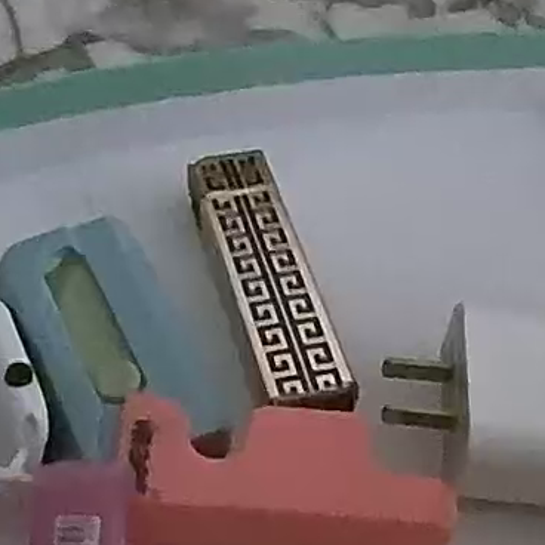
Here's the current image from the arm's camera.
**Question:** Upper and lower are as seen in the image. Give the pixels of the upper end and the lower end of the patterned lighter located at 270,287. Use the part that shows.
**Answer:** 216,150 and 322,425

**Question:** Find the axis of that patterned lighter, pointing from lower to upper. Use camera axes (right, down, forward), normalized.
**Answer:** [-0.28, -0.74, 0.61]

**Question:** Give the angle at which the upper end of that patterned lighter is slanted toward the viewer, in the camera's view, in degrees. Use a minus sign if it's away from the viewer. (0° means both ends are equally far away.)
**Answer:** -38

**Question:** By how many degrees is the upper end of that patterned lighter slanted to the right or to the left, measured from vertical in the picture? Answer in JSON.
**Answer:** {"direction": "left", "degrees": 21}

